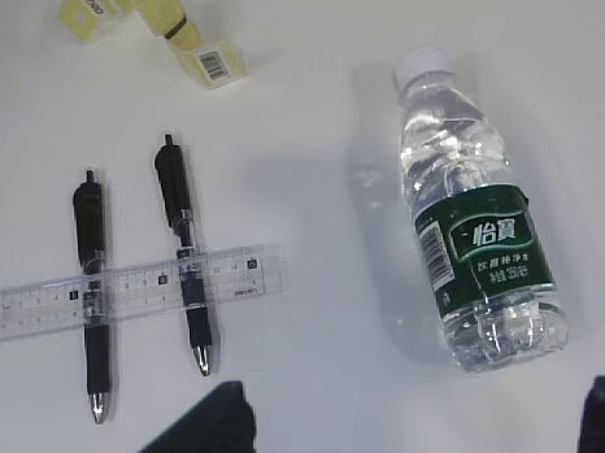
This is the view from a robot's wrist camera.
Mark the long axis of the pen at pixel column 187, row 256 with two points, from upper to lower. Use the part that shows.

column 166, row 134 and column 206, row 375

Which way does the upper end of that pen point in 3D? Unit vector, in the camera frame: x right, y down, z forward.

[-0.19, -0.91, 0.37]

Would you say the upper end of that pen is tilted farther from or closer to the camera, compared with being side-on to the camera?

farther

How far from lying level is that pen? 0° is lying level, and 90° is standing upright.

1°

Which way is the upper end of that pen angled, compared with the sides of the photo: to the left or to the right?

left

